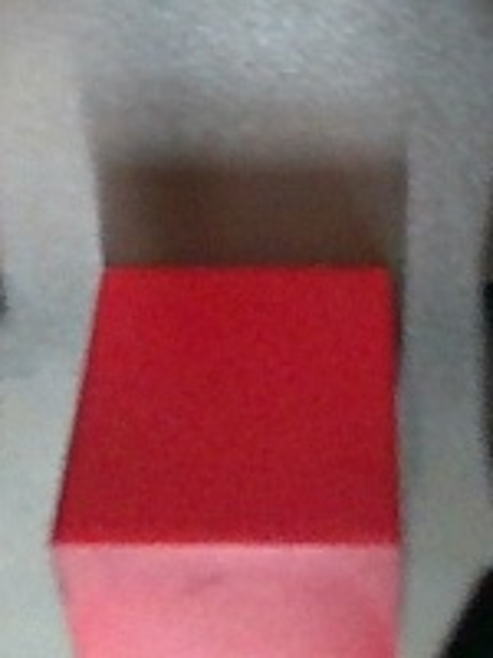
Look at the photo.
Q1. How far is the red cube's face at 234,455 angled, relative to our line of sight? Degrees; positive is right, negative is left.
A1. -1

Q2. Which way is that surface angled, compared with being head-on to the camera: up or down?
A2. up

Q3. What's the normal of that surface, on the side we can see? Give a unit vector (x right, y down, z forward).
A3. x=-0.01, y=-0.71, z=-0.71

